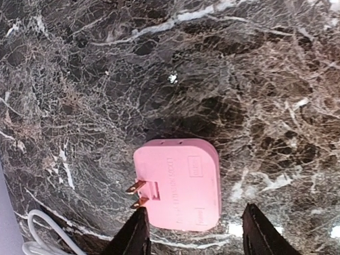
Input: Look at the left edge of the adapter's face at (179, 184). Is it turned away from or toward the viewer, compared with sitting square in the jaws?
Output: Away.
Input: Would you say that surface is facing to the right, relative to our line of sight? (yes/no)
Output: No.
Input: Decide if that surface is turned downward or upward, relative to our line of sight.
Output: Down.
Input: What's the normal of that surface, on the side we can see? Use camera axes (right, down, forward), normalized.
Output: [-0.30, 0.24, -0.92]
